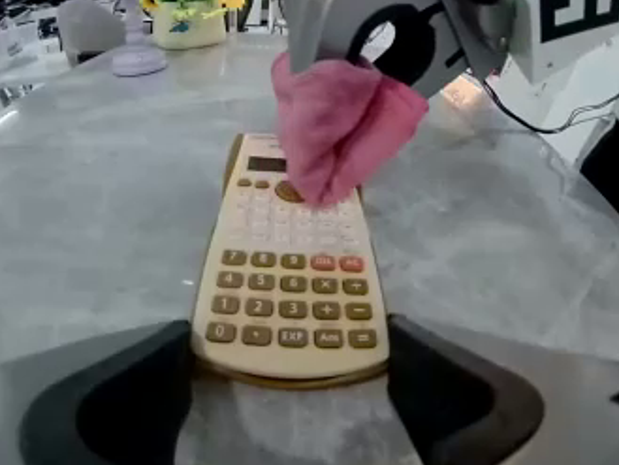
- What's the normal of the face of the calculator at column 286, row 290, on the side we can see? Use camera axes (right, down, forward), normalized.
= (0.14, -0.64, -0.75)
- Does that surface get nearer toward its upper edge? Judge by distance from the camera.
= no
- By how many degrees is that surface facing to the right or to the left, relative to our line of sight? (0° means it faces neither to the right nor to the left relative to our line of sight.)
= right by 5 degrees
